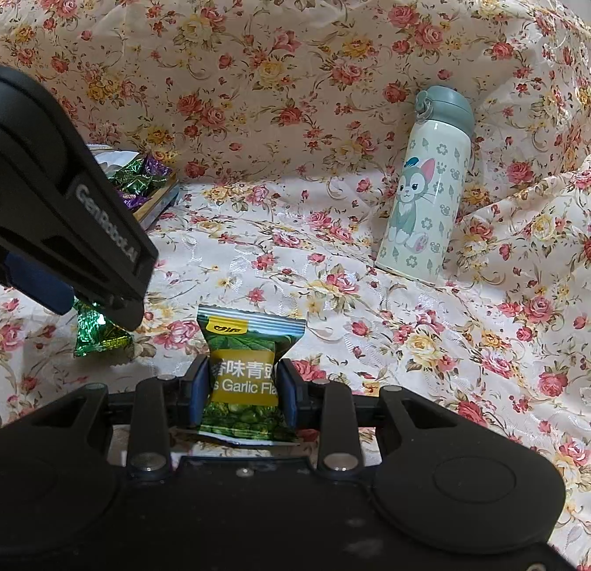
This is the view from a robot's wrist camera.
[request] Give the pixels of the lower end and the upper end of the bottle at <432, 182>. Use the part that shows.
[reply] <406, 277> and <447, 87>
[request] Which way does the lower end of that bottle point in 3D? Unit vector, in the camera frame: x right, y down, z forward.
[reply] [-0.27, 0.94, 0.22]
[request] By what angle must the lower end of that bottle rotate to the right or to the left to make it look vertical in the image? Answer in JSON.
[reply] {"turn": "right", "degrees": 12}
